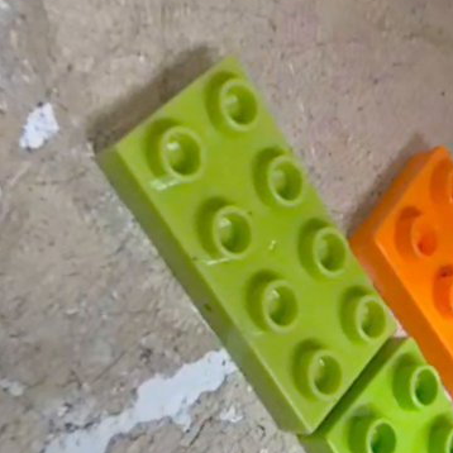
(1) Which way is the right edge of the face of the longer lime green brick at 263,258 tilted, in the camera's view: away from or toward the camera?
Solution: Away
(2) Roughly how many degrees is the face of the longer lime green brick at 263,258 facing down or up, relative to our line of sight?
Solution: 5° up
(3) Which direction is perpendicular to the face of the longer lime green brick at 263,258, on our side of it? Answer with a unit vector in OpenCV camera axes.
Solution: [0.47, -0.11, -0.87]
